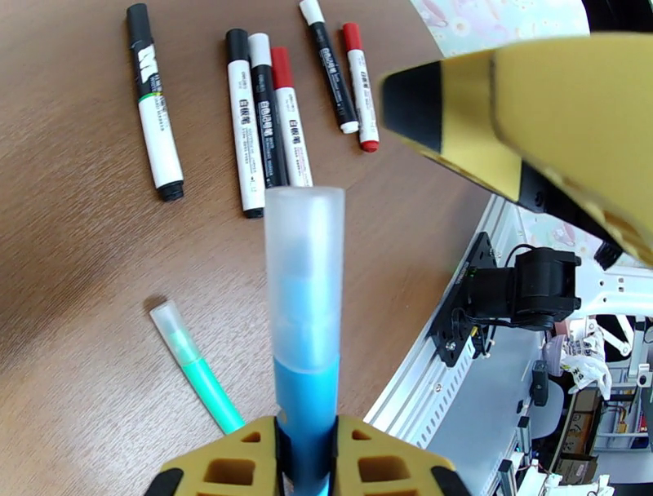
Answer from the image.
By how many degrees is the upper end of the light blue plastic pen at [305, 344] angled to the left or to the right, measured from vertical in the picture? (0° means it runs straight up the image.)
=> 1° to the left
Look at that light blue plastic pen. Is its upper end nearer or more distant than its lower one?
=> nearer
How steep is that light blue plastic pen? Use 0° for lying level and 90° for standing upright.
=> 16°
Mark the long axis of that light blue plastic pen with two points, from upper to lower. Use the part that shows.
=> [302, 187] and [310, 495]
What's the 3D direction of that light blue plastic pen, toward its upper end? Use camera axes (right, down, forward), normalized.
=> x=0.00, y=-0.97, z=-0.26
